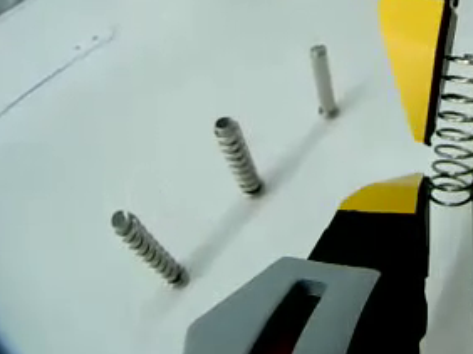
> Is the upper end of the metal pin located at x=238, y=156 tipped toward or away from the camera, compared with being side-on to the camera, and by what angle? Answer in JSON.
{"direction": "toward", "degrees": 43}
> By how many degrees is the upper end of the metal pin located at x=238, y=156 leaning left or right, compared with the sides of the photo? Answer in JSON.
{"direction": "left", "degrees": 24}
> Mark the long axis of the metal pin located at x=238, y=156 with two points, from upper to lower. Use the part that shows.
x=222, y=118 and x=255, y=194
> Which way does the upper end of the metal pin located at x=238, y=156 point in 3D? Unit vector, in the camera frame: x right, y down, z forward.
x=-0.30, y=-0.64, z=-0.71
